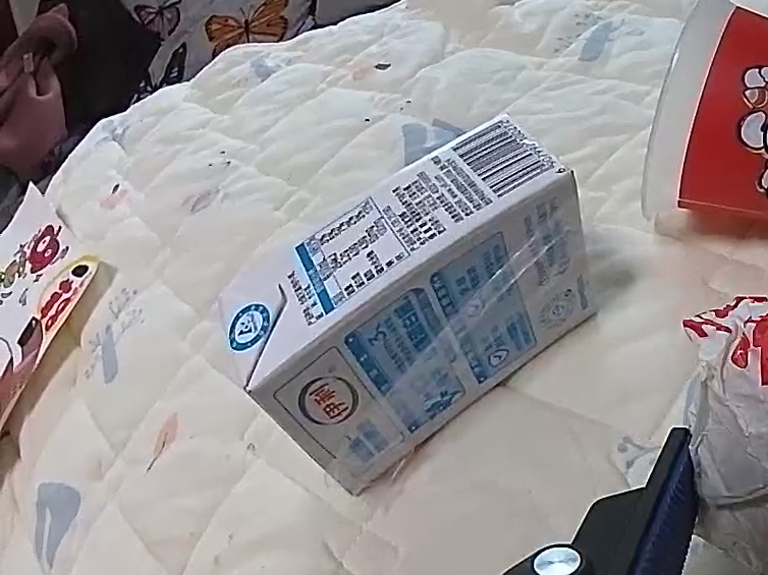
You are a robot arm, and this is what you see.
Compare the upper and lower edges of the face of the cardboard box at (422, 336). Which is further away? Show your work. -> Normal (right, down, forward): x=0.38, y=0.55, z=-0.74
Result: Lower.
